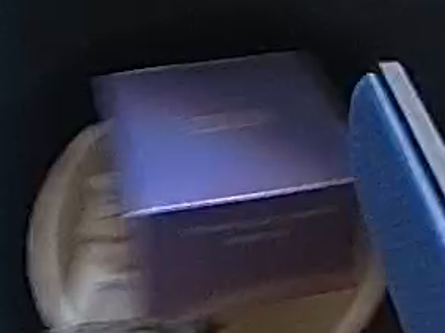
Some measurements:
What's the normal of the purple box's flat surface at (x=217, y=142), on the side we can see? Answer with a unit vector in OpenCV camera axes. (0.09, -0.64, -0.76)
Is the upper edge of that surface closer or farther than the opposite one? farther
